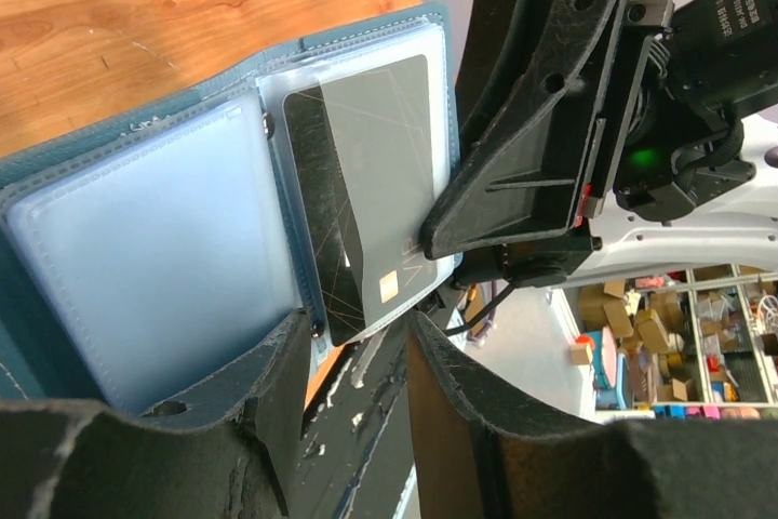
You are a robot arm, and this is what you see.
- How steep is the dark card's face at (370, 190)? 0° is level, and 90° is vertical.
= 33 deg.
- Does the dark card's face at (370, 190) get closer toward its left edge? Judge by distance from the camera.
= Yep.
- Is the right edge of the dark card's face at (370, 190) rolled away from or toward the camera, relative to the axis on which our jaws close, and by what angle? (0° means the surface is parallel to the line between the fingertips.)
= Away from the camera by 37 deg.
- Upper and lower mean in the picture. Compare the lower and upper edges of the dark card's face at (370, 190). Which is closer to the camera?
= The upper edge.
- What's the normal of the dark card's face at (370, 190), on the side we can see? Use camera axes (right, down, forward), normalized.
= (0.65, 0.34, -0.68)
